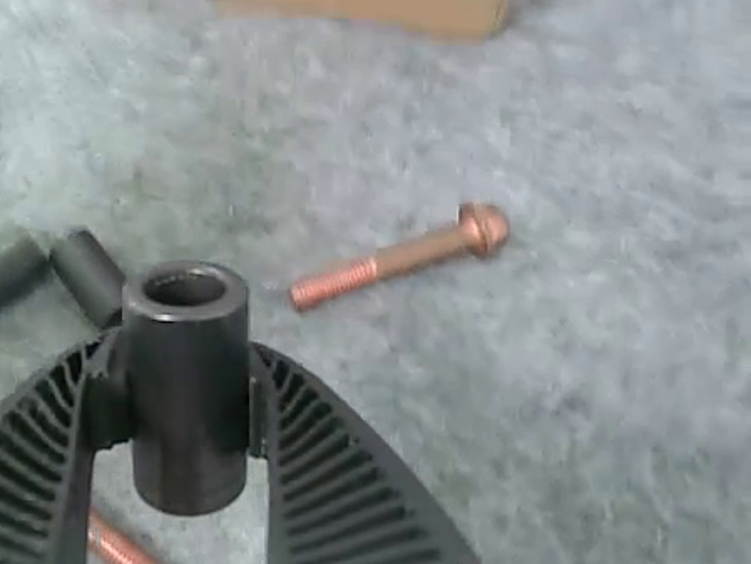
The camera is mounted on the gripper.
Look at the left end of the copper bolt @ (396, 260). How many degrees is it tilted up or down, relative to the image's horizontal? Down by 19 deg
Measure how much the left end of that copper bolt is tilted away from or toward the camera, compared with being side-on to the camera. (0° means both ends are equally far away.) Toward by 12 deg
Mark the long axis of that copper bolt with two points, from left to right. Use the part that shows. (290, 297) and (508, 222)
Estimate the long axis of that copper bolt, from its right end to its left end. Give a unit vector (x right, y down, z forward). x=-0.93, y=0.33, z=-0.17
